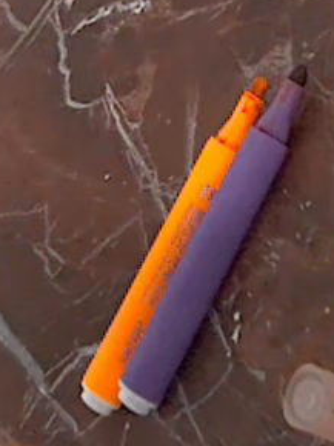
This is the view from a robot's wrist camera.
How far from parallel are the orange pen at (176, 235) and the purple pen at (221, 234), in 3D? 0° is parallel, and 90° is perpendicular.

1°.

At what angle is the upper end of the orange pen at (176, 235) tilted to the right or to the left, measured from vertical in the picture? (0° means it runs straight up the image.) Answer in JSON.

{"direction": "right", "degrees": 28}

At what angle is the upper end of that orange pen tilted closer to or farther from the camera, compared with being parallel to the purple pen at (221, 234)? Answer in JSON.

{"direction": "none", "degrees": 0}

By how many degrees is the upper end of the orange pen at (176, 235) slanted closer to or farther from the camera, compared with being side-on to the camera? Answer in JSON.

{"direction": "closer", "degrees": 7}

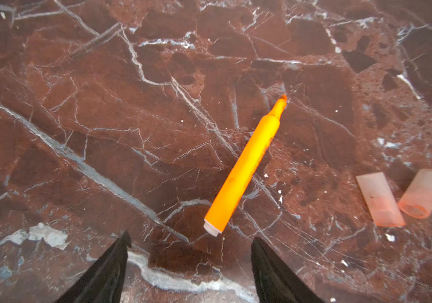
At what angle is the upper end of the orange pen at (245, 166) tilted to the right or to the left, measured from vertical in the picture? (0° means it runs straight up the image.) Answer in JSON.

{"direction": "right", "degrees": 29}

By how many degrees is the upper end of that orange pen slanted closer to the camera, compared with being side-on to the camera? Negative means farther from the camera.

-20

